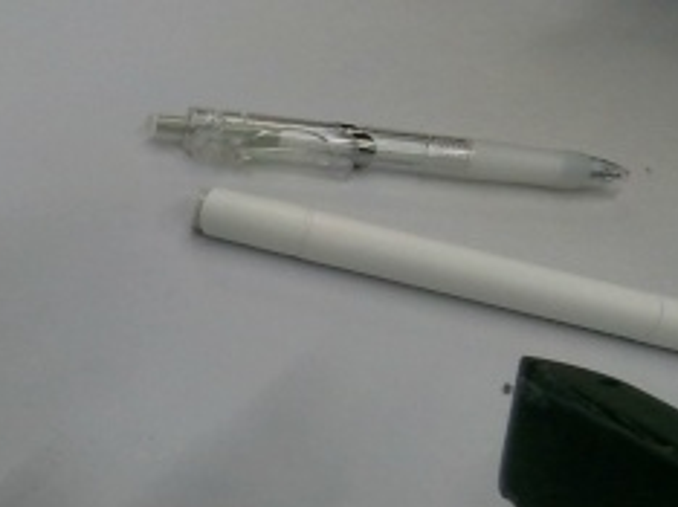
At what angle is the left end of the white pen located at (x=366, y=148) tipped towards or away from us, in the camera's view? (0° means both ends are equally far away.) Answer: Towards by 22°.
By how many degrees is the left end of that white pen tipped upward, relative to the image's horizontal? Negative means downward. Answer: 5
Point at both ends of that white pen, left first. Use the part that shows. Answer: (x=148, y=129) and (x=627, y=173)
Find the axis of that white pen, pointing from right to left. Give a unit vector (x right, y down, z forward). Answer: x=-0.94, y=-0.10, z=-0.32
